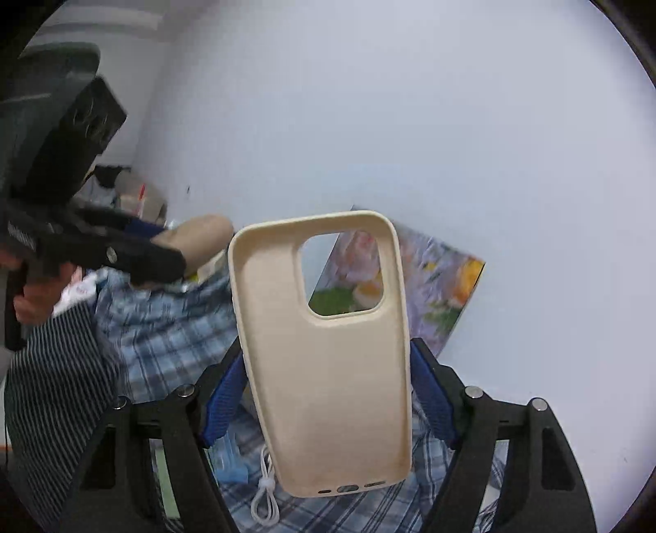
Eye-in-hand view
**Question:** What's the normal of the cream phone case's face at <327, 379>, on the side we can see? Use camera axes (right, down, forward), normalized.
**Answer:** [0.09, -0.07, -0.99]

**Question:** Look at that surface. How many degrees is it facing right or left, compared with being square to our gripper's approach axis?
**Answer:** 5 degrees right

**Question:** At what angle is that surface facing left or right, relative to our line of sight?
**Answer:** 5 degrees right

